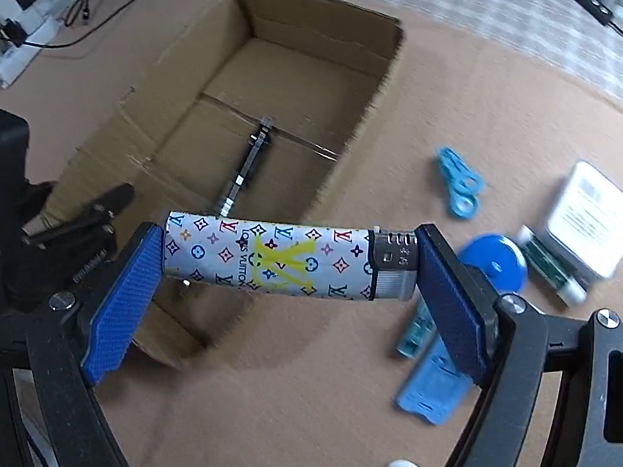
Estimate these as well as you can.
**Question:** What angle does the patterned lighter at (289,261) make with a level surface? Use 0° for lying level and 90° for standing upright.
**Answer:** 9°

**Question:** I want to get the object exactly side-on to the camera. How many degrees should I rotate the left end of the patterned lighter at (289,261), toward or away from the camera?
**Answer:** turn it toward the camera by 3°

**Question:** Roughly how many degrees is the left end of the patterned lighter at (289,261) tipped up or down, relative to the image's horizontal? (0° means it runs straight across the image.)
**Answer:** up by 6°

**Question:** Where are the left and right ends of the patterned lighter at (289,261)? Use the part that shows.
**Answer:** (162,241) and (417,269)

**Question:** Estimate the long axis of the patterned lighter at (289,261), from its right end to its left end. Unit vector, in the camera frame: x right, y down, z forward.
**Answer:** [-0.99, -0.10, 0.00]

